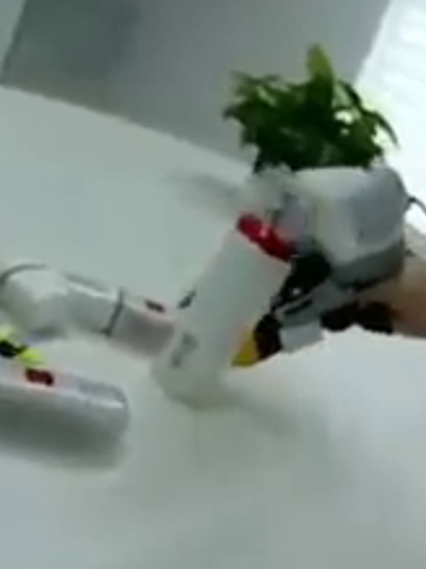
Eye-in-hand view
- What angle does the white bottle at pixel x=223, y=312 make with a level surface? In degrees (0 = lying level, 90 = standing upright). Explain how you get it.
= Ends: upper x=272, y=227; lower x=170, y=395
Axis, lower to upper (right, down, forward): x=0.50, y=-0.82, z=-0.28
Up: x=0.51, y=-0.81, z=-0.30
Result: 89°.
